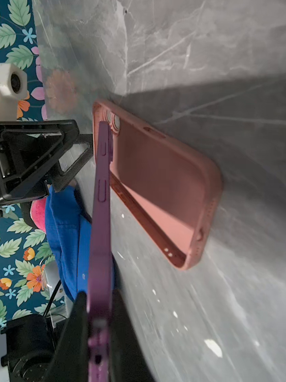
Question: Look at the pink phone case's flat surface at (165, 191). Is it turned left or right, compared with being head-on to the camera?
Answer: left

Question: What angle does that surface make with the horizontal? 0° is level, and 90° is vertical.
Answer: 1°

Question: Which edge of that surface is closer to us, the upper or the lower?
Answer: upper

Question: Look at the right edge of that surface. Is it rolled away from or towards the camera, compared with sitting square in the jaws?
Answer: towards

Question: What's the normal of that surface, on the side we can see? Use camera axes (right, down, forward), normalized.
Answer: (-0.84, 0.20, -0.51)

